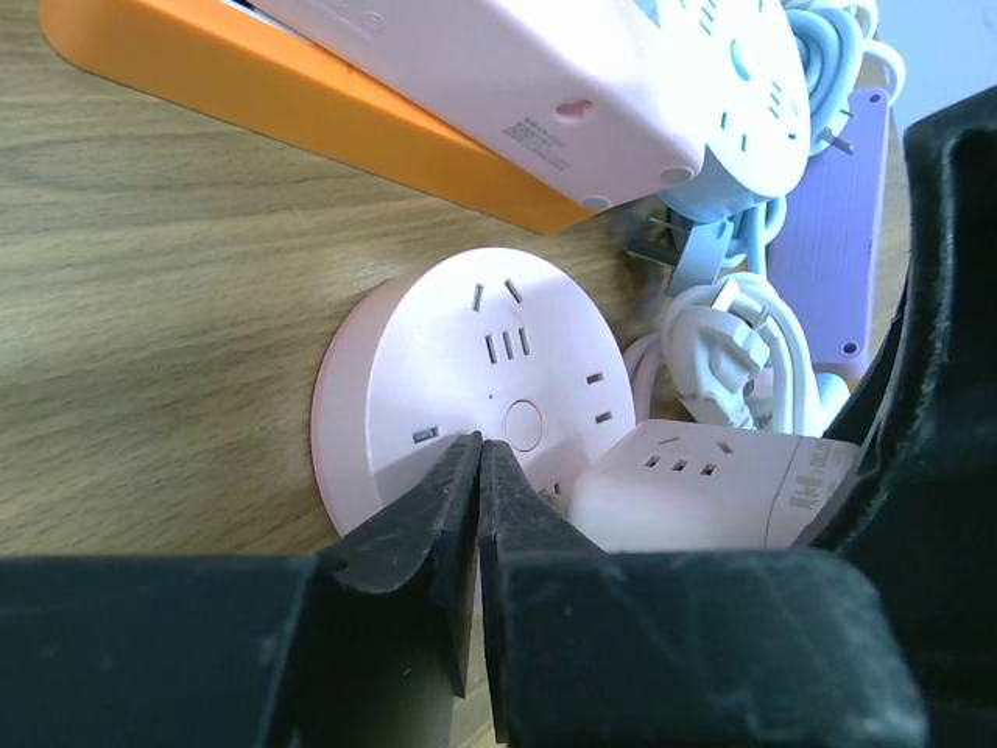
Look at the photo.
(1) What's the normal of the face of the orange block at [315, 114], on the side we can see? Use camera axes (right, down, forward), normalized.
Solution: [0.00, 0.99, -0.17]
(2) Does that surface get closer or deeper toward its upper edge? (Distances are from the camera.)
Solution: Closer.
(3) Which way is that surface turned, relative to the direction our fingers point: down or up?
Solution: Down.
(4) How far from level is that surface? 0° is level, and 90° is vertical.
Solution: 89°.
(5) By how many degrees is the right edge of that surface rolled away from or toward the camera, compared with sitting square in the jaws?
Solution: 0°.
